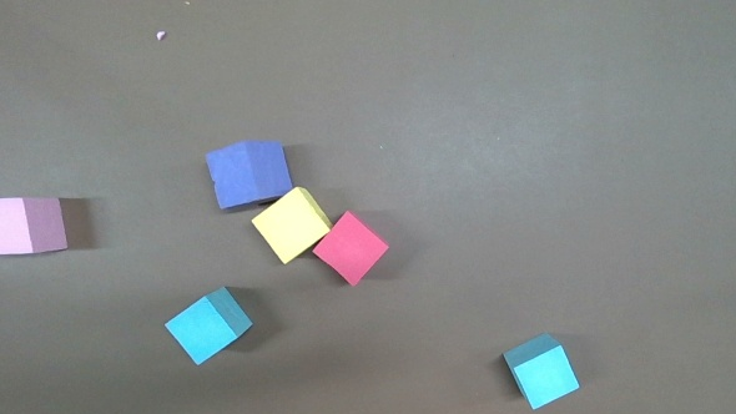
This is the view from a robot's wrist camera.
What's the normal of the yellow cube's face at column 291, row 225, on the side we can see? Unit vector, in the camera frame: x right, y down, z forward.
x=-0.03, y=0.02, z=-1.00
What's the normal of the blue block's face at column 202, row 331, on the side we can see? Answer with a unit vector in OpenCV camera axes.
x=-0.07, y=-0.03, z=-1.00
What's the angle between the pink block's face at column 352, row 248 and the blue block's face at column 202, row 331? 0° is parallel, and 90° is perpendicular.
2°.
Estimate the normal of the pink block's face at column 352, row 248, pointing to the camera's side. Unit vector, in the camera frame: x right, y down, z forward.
x=-0.08, y=0.00, z=-1.00
